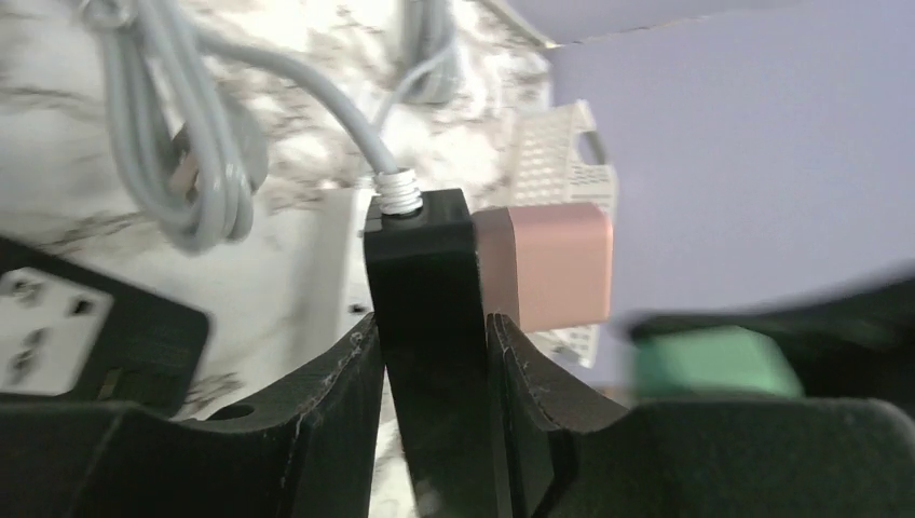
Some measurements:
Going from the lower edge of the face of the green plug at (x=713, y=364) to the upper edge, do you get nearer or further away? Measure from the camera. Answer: Further away.
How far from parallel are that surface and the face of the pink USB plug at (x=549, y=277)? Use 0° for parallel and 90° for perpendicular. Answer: 74°.
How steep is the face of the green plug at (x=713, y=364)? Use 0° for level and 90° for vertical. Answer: 81°.
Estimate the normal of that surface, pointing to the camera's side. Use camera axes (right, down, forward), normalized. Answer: x=-0.15, y=-0.76, z=-0.63
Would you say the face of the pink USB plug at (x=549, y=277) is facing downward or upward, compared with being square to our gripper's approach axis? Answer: Upward.
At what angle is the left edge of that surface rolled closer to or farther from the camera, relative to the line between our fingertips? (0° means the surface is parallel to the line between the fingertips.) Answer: 6° closer to the camera.
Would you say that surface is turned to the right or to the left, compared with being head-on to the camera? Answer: To the right.
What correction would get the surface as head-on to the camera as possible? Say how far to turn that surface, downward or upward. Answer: Turn it 25° upward.
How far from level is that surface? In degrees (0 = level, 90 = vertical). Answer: 57°.
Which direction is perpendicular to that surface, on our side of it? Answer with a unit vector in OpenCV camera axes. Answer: x=0.10, y=0.38, z=-0.92
